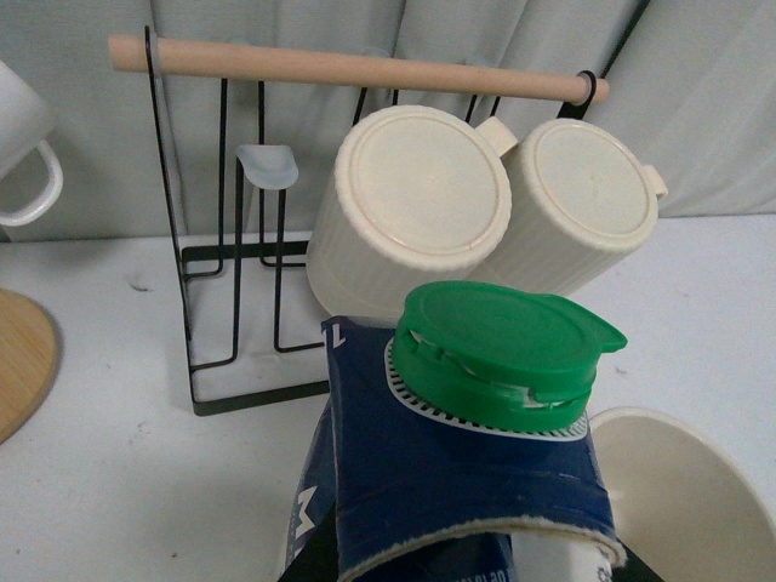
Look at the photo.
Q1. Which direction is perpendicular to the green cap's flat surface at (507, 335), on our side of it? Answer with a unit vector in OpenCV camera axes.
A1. [0.12, -0.89, -0.43]

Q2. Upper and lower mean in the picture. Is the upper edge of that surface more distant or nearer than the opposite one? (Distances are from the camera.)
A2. more distant

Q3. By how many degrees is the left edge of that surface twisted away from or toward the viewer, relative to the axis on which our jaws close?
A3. toward by 5°

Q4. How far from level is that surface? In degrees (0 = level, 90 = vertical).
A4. 21°

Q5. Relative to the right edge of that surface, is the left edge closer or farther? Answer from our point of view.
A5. closer

